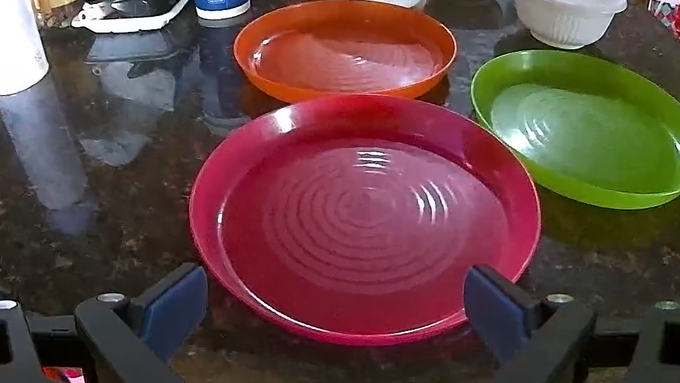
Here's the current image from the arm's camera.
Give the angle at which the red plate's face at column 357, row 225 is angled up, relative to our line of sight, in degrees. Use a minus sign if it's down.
42
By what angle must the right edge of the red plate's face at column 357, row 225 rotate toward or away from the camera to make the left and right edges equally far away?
turn it 3° toward the camera
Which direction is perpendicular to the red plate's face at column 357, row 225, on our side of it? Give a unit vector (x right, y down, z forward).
(0.01, -0.72, -0.70)
